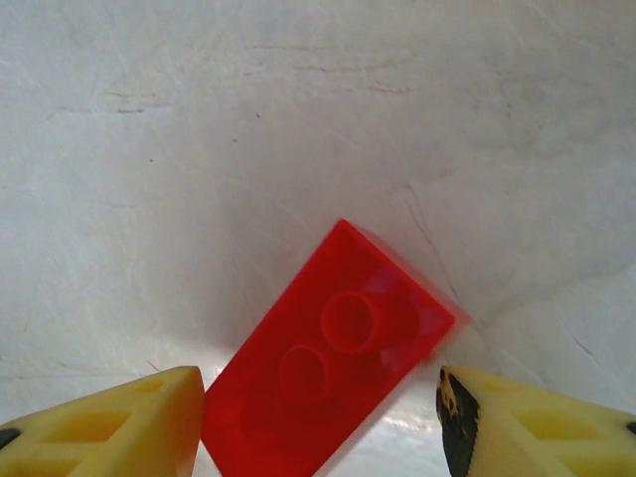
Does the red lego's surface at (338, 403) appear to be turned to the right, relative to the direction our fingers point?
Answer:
Nope.
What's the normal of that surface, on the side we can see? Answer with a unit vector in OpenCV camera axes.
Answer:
[-0.31, 0.05, -0.95]
